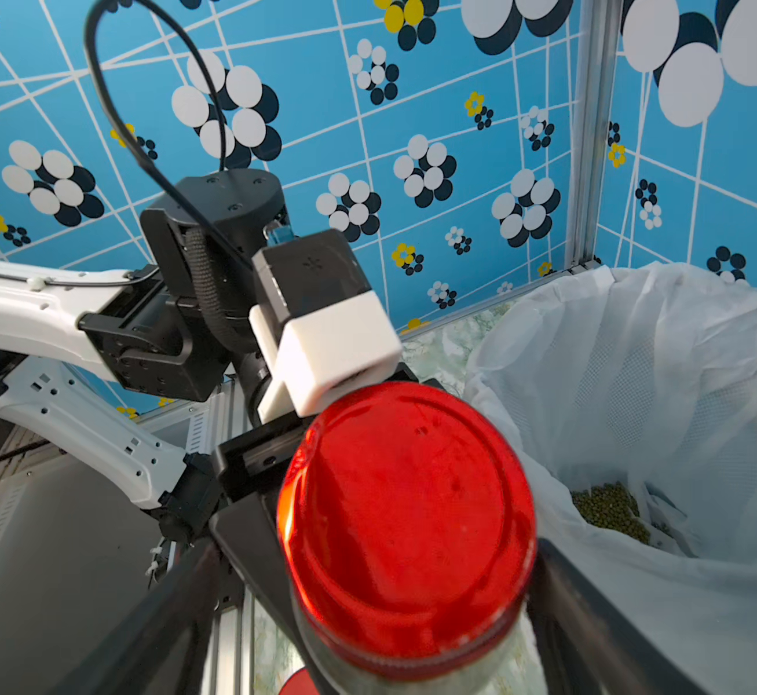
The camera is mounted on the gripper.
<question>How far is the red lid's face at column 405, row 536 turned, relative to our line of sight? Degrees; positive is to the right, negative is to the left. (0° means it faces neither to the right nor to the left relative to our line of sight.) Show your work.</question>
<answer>Normal (right, down, forward): [0.05, -0.59, -0.81]
Result: 7</answer>
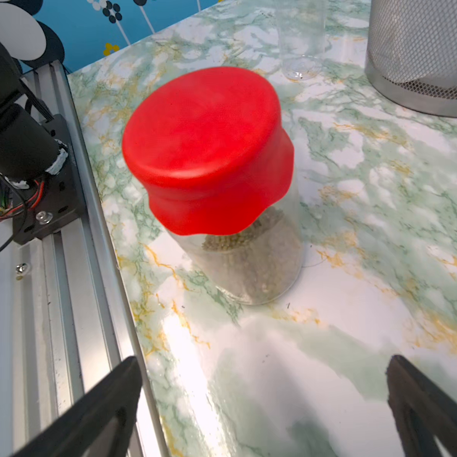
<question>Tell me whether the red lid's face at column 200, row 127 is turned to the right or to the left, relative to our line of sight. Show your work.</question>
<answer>Normal (right, down, forward): [-0.24, -0.49, -0.84]
Result: left</answer>
